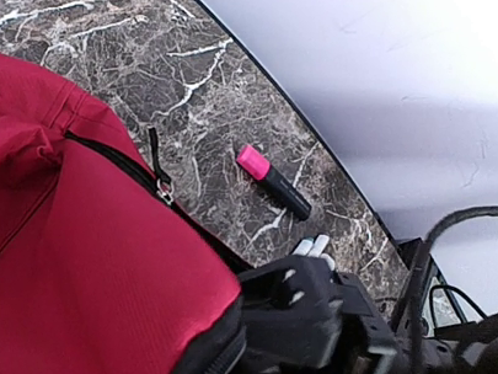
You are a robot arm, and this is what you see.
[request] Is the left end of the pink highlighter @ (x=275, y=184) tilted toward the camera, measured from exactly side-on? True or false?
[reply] true
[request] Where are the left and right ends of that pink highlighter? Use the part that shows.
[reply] (x=240, y=152) and (x=309, y=216)
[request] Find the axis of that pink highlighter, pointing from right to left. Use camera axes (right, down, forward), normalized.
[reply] x=-0.71, y=-0.62, z=-0.34
